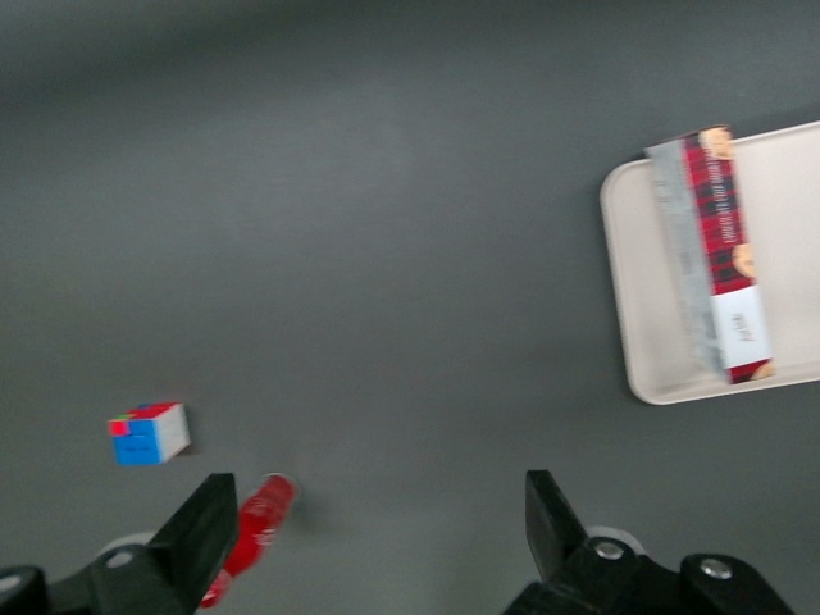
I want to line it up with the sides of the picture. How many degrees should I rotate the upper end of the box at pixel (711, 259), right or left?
Turn it right by 11 deg.

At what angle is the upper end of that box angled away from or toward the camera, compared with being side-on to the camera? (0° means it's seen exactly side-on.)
Toward the camera by 13 deg.

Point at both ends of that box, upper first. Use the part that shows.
(688, 134) and (734, 383)

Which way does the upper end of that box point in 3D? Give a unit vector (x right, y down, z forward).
[-0.29, -0.94, -0.16]

